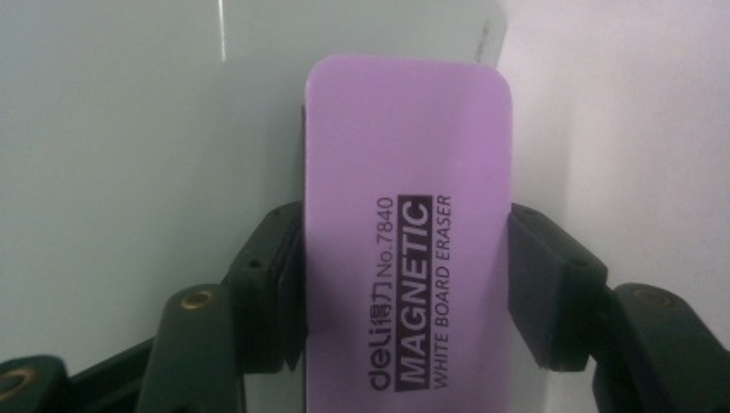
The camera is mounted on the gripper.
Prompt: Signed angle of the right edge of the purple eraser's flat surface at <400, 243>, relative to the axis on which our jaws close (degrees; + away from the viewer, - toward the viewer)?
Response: 7

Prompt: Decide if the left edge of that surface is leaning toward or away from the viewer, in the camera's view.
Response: Toward.

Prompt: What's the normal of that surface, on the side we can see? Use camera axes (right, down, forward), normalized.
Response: [0.12, -0.02, -0.99]

